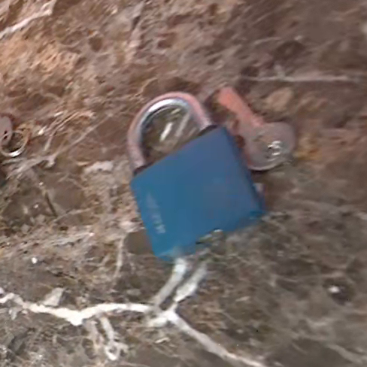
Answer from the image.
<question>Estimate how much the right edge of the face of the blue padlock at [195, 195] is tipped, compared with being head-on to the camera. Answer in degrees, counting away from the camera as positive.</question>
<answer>-19</answer>
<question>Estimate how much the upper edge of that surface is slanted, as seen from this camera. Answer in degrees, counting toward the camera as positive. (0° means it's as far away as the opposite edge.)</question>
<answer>-17</answer>
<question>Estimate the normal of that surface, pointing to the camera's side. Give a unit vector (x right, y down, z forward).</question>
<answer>x=-0.32, y=-0.30, z=-0.90</answer>
